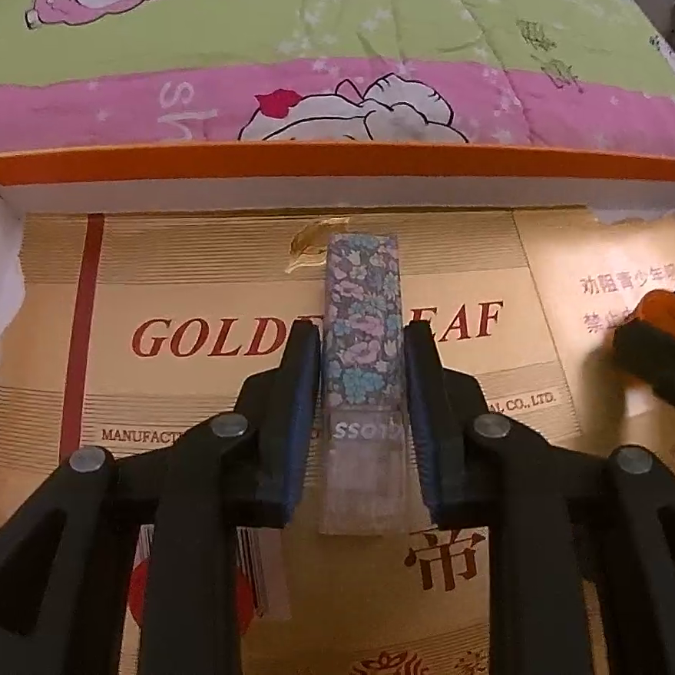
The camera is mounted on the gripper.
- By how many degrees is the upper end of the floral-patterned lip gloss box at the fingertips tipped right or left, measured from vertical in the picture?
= Left by 2 degrees
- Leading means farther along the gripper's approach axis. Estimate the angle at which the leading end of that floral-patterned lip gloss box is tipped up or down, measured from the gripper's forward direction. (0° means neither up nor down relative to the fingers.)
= Up by 38 degrees
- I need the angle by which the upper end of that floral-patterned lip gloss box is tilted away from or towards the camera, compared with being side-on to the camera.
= Away by 18 degrees
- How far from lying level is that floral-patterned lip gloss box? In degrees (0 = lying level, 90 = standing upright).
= 3 degrees
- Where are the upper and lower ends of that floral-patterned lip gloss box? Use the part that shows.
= (360,233) and (368,534)
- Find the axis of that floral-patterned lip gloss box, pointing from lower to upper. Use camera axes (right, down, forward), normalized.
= [0.00, -0.93, 0.37]
